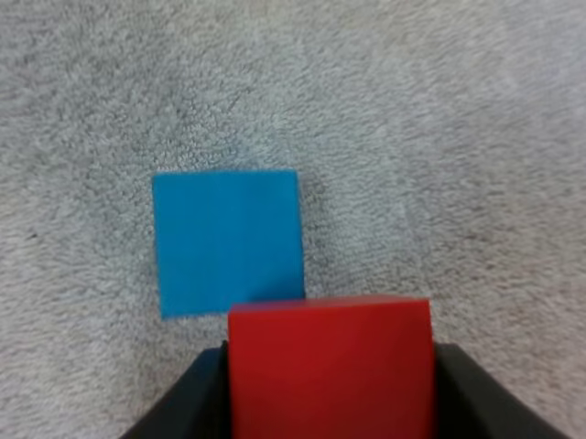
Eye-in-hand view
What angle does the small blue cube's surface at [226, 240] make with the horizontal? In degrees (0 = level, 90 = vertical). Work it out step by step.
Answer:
Normal (right, down, forward): (0.16, -0.28, -0.95)
Up: (0.13, -0.08, -0.99)
Result: 11 deg
